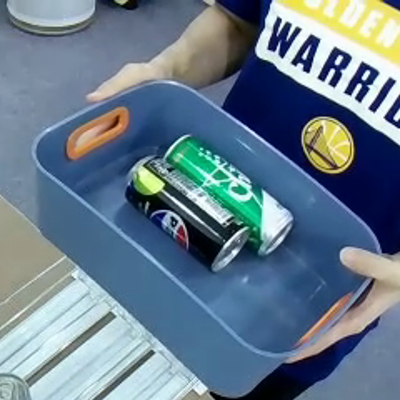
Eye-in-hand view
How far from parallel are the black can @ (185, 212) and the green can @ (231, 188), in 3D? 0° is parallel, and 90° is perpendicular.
5 degrees
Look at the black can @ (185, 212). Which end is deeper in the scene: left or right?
Left
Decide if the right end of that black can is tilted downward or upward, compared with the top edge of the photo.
Down
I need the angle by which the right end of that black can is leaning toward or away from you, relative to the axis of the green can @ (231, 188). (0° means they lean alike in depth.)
5 degrees toward
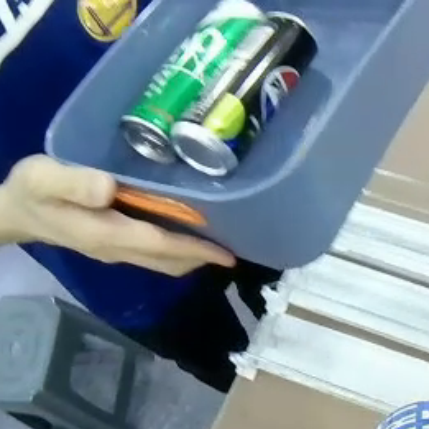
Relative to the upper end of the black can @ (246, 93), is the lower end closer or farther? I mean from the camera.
Closer
